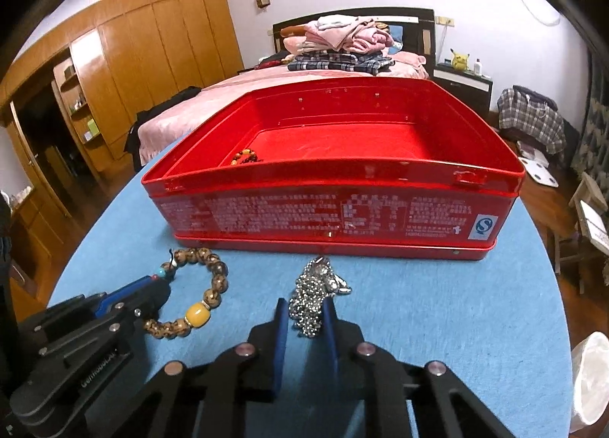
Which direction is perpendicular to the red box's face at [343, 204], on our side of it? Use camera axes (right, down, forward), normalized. x=-0.19, y=0.68, z=-0.71
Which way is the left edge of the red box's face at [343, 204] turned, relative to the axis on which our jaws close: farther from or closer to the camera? farther from the camera
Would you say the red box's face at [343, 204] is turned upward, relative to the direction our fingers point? no
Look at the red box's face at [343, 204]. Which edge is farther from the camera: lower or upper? the lower edge
